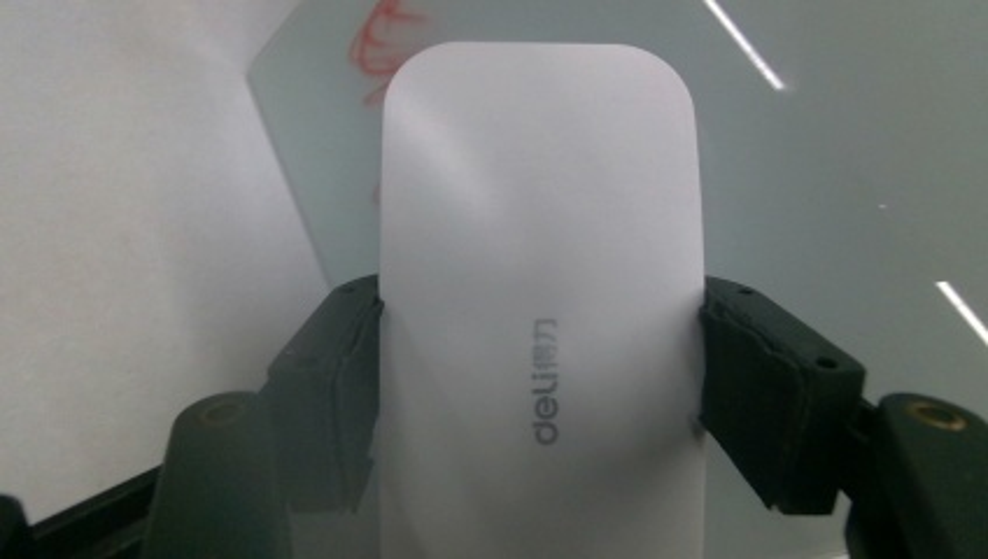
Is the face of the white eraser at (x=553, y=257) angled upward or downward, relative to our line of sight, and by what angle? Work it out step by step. Normal (right, down, forward): (0.04, -0.21, -0.98)
Result: 15° up
